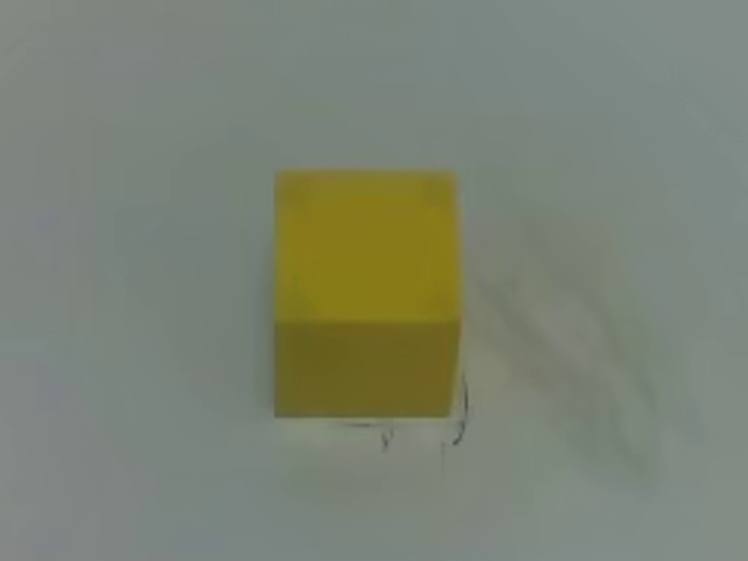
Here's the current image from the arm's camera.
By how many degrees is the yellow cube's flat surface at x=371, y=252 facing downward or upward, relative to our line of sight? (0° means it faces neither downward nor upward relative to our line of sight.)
36 degrees up
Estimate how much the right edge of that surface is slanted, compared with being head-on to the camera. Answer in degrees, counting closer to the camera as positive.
1
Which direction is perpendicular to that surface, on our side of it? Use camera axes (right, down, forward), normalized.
[-0.01, -0.58, -0.82]
